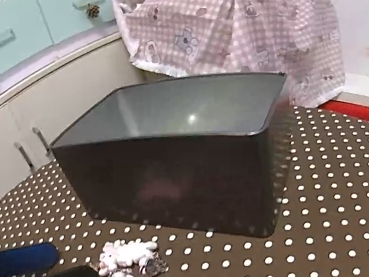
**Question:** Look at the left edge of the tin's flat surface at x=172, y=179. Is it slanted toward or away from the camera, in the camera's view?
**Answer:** away

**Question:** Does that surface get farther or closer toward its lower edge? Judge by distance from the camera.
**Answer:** farther

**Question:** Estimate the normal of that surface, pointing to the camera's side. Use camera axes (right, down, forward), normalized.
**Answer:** (-0.37, 0.52, -0.77)

